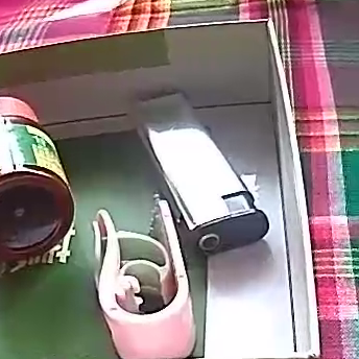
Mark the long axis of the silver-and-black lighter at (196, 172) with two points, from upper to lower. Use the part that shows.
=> (150, 94) and (241, 250)
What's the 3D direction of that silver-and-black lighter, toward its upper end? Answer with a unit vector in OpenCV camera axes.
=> x=-0.30, y=-0.56, z=0.77
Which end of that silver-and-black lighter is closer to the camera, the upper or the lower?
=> lower
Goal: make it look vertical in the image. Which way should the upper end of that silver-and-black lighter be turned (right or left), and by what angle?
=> turn it 30 degrees right
